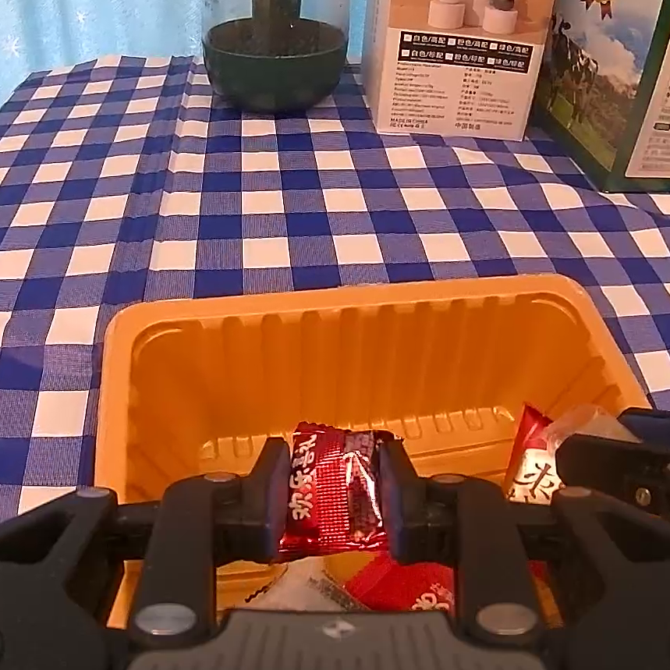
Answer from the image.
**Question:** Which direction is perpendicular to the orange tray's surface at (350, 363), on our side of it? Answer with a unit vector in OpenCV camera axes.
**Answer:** x=0.19, y=0.54, z=-0.82

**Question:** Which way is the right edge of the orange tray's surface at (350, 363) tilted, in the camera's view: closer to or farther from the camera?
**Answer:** farther

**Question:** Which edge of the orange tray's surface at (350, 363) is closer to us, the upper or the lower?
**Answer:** upper

